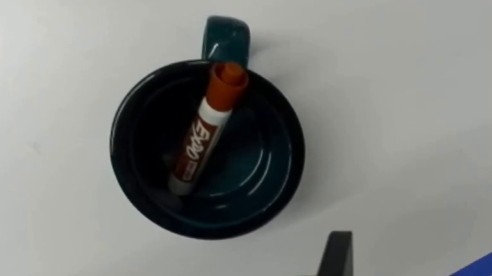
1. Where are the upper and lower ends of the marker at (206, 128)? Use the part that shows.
(236, 63) and (175, 194)
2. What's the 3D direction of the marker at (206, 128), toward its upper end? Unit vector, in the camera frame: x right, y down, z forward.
[0.35, -0.64, -0.69]
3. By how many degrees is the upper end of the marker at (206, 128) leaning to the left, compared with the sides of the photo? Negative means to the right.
-25
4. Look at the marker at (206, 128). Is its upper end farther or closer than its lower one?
closer
